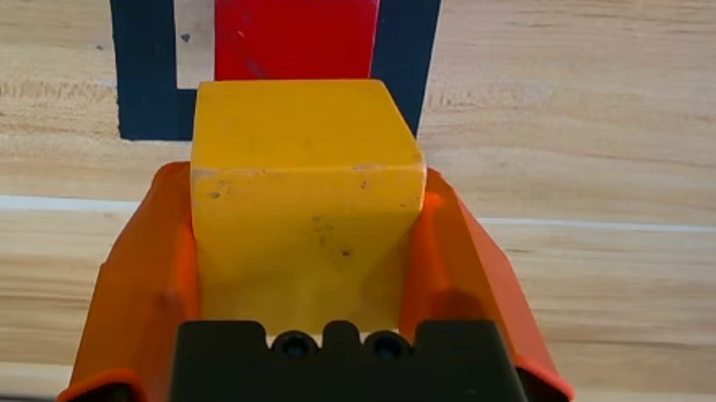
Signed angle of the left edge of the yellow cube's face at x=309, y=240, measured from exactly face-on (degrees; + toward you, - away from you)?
8
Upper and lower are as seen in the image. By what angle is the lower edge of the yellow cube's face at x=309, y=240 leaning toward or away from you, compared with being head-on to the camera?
Away from me by 38 degrees
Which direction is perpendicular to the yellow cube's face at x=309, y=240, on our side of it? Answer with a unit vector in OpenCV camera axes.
[0.18, 0.57, -0.81]
